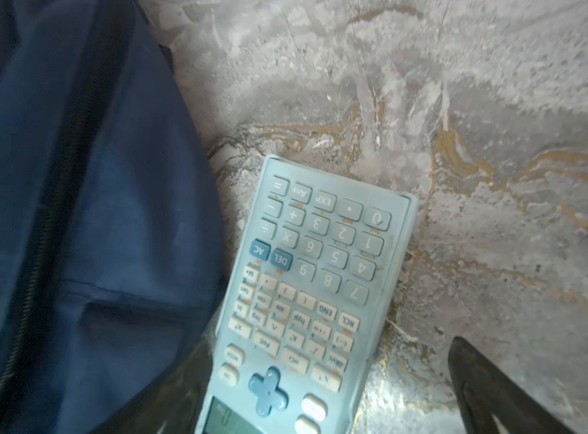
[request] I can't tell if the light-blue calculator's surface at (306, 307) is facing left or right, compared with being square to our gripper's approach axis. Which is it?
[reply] Left.
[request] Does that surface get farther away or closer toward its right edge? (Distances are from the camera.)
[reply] Closer.
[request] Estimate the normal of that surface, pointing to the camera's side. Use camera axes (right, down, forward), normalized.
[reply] [-0.45, -0.07, -0.89]
